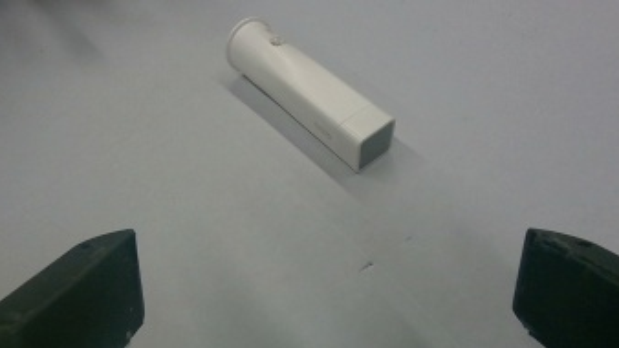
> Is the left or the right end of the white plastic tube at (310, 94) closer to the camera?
Right
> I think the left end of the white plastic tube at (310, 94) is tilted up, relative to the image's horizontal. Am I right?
Yes
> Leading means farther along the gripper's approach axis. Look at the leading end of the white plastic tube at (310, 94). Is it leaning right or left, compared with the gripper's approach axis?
Left
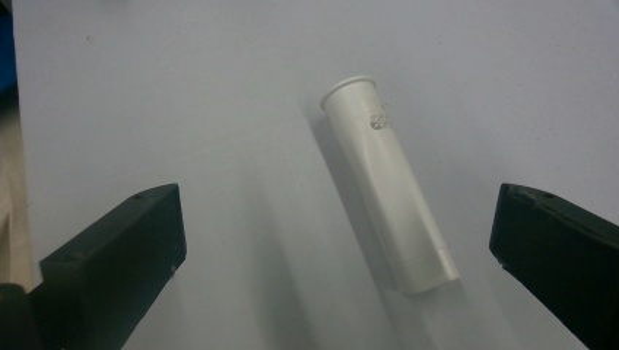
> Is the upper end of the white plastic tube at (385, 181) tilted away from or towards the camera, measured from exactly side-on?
Away
